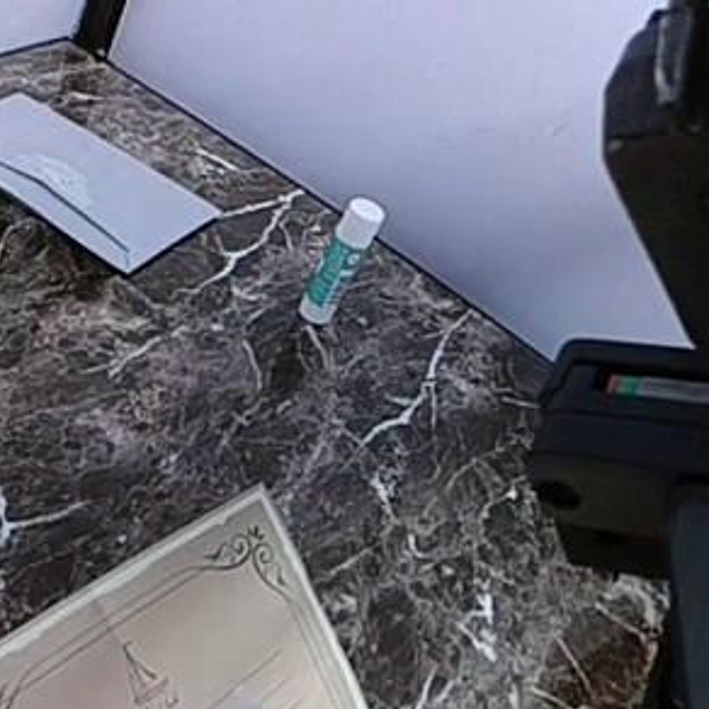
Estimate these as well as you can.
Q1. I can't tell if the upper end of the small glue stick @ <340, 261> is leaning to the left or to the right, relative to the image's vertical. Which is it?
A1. right

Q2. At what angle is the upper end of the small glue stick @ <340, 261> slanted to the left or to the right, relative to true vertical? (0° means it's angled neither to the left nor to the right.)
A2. 0°

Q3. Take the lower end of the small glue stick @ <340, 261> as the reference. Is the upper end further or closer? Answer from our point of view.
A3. closer

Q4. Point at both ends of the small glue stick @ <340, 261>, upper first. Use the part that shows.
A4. <372, 201> and <311, 322>

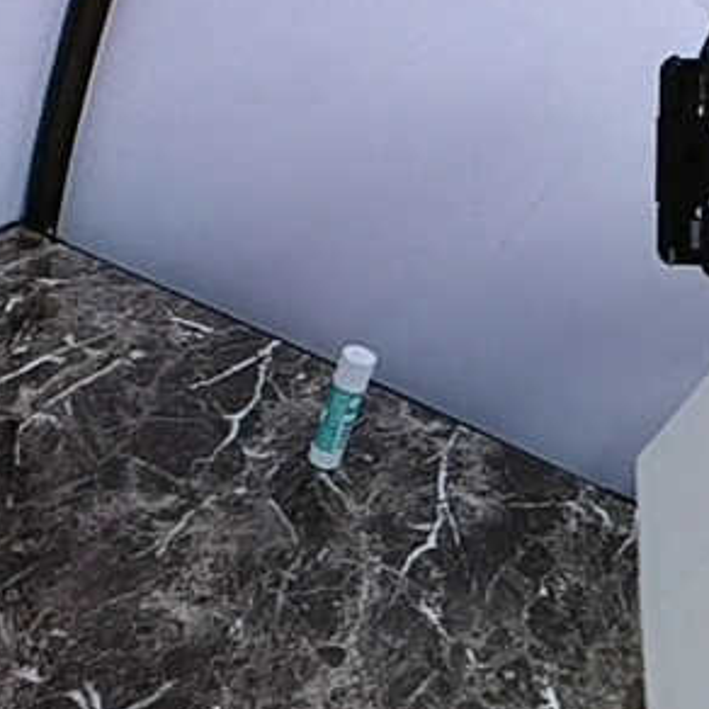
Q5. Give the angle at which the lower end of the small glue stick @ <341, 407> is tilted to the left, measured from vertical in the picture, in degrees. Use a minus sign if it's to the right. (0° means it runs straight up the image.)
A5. 19

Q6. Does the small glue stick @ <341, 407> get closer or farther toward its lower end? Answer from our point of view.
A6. farther

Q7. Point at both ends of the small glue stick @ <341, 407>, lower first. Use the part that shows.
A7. <321, 469> and <363, 346>

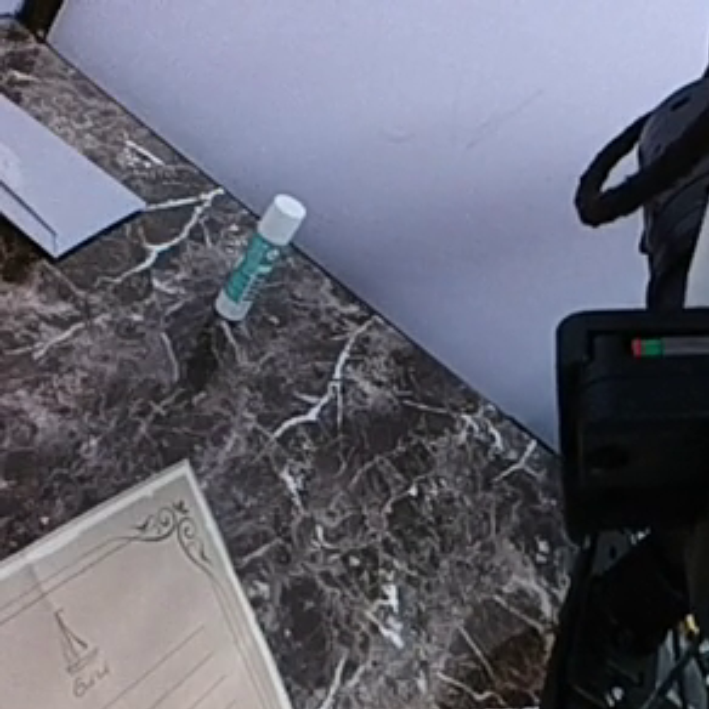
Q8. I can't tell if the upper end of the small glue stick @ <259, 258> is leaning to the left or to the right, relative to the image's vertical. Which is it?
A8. right

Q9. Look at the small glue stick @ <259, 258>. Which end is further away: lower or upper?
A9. lower

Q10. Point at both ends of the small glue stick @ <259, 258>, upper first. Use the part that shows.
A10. <294, 199> and <225, 318>

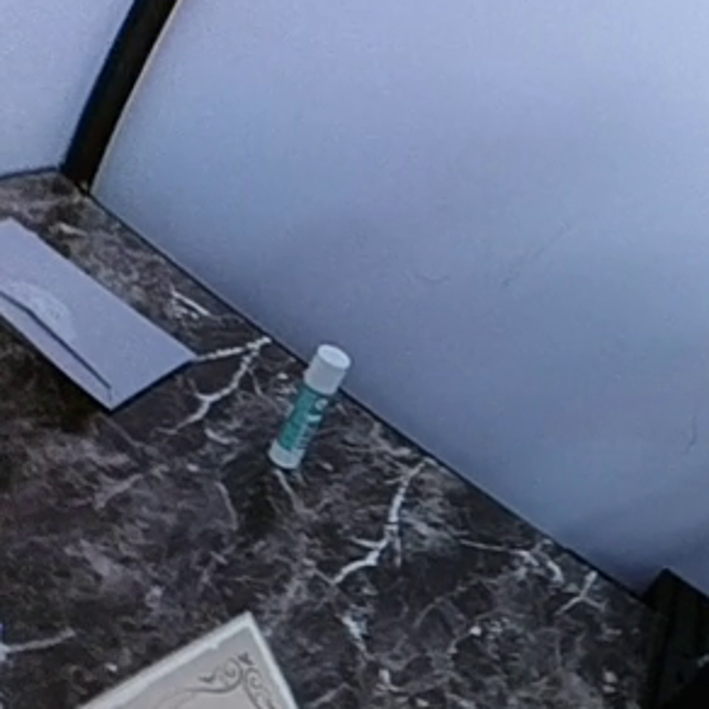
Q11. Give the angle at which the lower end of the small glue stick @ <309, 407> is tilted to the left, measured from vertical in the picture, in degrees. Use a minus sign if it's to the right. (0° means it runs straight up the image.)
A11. 26

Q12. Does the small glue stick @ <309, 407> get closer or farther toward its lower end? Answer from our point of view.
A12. farther

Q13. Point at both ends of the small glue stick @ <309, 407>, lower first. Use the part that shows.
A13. <281, 467> and <338, 348>

